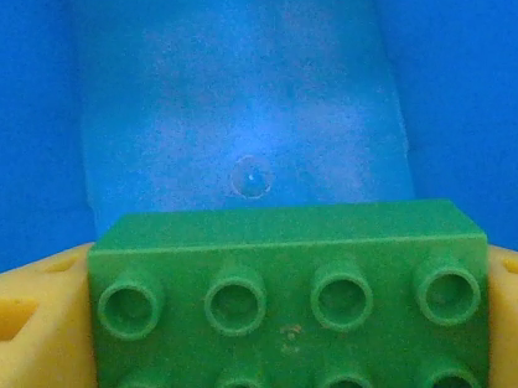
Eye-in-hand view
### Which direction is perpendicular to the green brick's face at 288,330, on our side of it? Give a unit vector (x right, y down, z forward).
(-0.06, 0.27, -0.96)

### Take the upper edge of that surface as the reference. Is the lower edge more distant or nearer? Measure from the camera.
More distant

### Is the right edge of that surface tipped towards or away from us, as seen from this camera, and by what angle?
0 deg

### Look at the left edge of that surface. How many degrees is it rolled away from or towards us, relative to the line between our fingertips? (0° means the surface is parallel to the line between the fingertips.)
0 deg

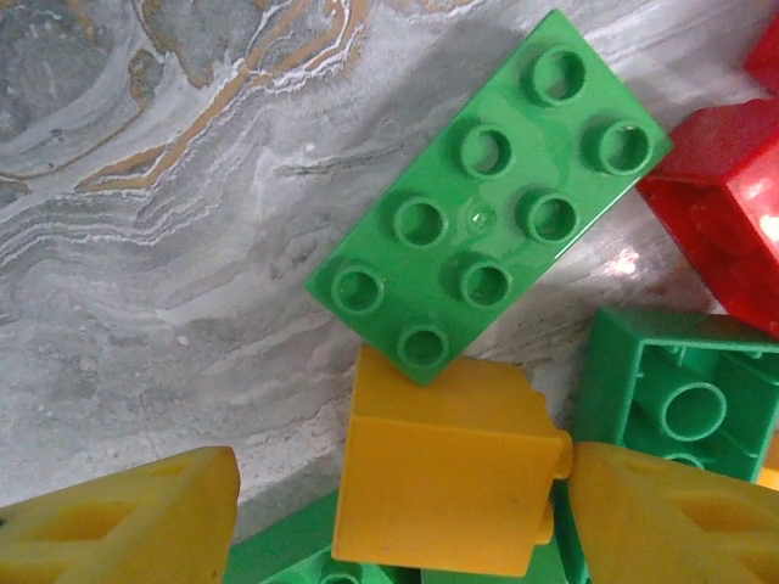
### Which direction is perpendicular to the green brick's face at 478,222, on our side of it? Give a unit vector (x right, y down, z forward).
(-0.01, 0.27, -0.96)

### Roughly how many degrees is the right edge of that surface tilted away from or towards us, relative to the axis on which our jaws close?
Away from us by 1 deg

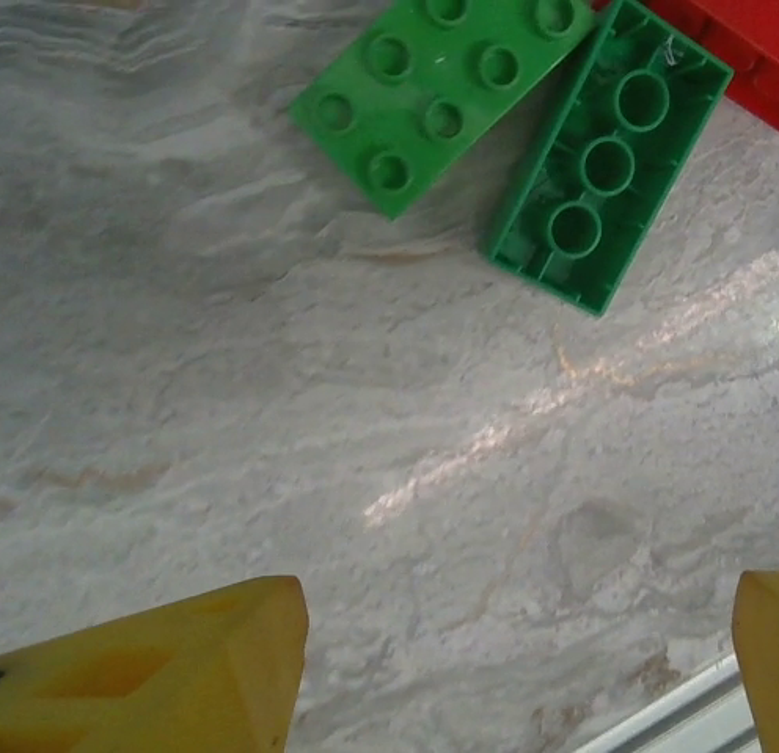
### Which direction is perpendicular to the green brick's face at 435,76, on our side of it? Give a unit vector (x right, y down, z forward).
(0.00, 0.28, -0.96)

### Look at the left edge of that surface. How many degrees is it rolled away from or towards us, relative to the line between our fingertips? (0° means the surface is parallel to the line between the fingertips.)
Towards us by 11 deg

